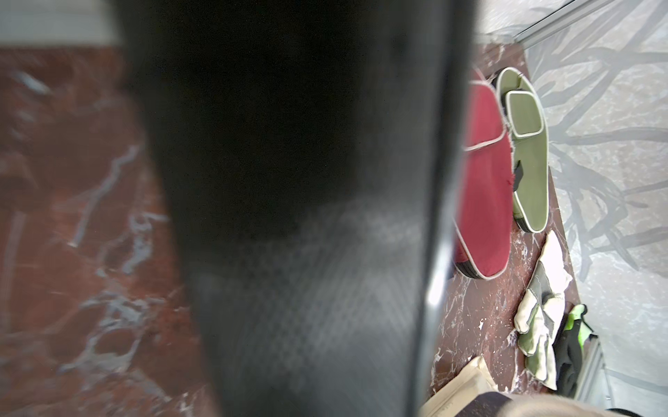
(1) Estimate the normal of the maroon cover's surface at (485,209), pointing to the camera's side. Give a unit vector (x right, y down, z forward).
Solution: [0.34, -0.04, -0.94]
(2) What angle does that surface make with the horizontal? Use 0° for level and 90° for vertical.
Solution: 11 degrees.
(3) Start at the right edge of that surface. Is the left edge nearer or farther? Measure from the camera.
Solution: Nearer.
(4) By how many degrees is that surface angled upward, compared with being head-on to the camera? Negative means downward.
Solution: 4
